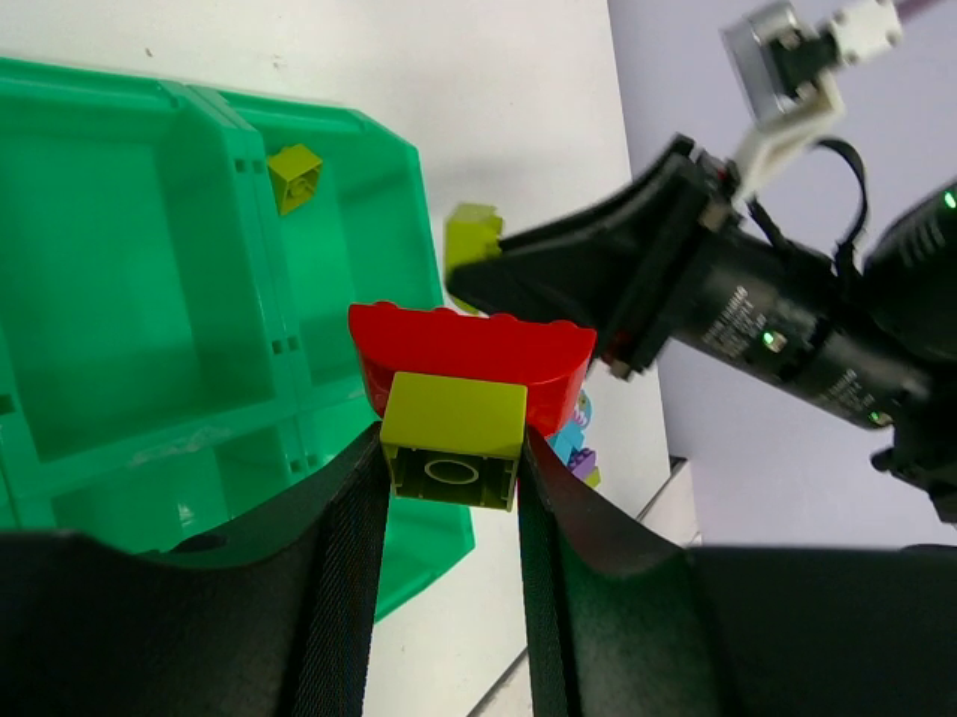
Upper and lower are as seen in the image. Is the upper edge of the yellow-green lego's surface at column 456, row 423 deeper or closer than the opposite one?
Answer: deeper
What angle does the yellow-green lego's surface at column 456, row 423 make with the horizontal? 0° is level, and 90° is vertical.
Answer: 56°
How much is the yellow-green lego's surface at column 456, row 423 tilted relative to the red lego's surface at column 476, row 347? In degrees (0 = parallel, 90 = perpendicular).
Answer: 1°
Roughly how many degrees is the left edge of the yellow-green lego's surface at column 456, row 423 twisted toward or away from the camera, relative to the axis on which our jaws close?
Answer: 0°
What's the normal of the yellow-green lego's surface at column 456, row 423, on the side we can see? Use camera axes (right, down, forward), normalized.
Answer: [0.01, -0.51, -0.86]
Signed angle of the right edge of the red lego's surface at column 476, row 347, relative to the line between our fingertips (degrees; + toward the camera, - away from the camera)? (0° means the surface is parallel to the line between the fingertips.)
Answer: -1
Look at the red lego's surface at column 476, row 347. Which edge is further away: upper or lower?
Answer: upper
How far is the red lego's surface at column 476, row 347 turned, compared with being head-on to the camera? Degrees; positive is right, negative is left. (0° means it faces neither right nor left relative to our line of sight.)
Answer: 1
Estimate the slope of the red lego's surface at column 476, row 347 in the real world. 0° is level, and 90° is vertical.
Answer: 56°
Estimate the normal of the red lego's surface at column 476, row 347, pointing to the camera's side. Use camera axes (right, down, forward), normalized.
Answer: [0.01, -0.53, -0.85]
